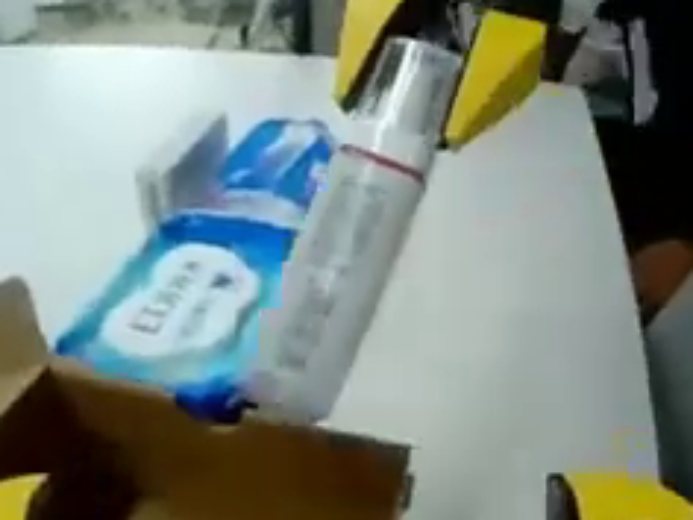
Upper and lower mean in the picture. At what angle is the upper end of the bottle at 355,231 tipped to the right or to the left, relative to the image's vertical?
21 deg right
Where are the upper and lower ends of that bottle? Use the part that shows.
426,43 and 280,417
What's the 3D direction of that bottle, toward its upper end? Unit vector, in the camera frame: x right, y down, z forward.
(0.37, -0.93, -0.02)
